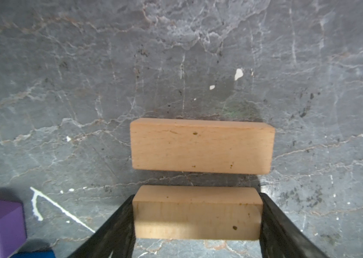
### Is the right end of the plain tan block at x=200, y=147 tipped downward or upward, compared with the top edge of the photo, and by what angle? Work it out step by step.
Ends: right x=275, y=152; left x=128, y=143
Result: Down by 3 deg.

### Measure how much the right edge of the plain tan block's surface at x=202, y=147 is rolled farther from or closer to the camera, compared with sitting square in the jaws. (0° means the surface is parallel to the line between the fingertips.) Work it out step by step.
Normal (right, down, forward): x=-0.13, y=0.23, z=-0.96
Line between the fingertips: x=0.99, y=0.00, z=-0.10
Result: Closer by 2 deg.

